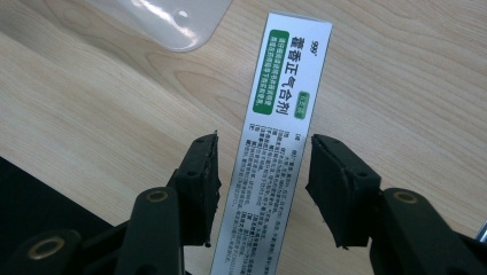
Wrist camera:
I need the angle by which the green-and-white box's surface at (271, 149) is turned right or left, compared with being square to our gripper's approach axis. 4 deg left.
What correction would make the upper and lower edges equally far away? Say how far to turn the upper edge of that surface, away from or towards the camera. Turn it 5 deg away from the camera.
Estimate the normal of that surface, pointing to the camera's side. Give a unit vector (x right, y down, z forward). x=-0.06, y=0.03, z=-1.00
